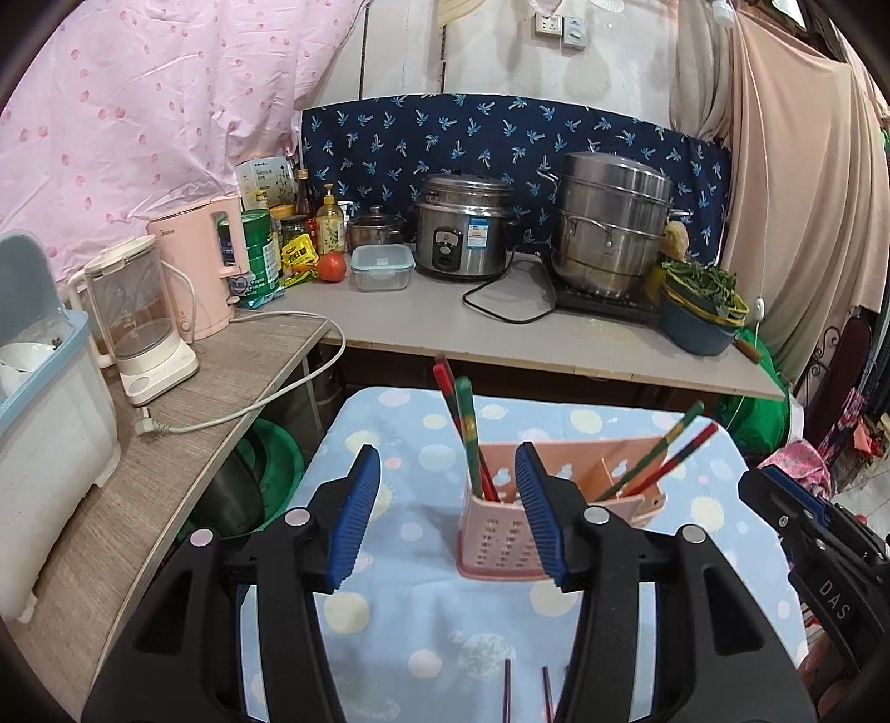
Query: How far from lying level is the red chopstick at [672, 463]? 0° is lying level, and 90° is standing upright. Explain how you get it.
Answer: Ends: right [716, 424]; left [624, 499]
Axis, left to right (right, down, forward): (0.44, -0.70, -0.56)
Up: (0.03, -0.84, -0.55)
Result: 65°
